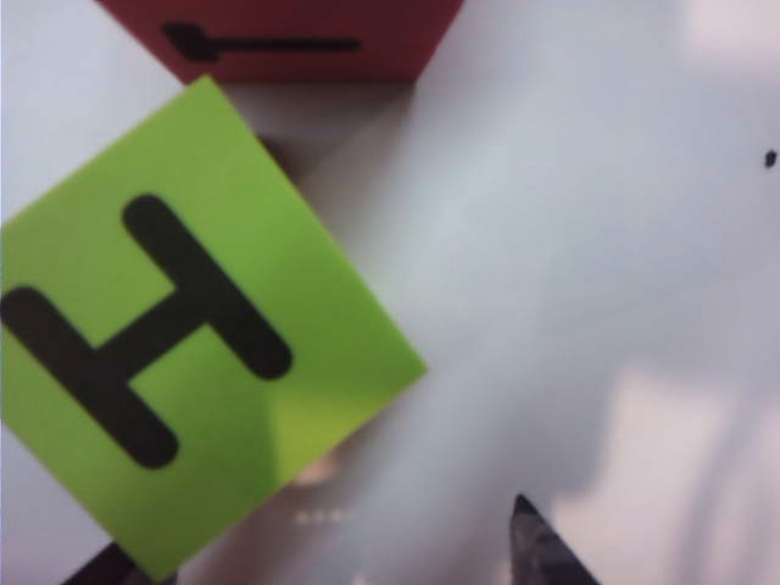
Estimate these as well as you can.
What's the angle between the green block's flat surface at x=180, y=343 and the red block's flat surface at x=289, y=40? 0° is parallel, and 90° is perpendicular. 88 degrees
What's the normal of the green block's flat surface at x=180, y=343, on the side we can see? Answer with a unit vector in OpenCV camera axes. x=0.13, y=0.16, z=-0.98
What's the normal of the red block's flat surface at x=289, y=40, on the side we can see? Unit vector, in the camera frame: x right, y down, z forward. x=0.05, y=0.99, z=0.14
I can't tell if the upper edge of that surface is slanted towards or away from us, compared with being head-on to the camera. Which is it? Towards
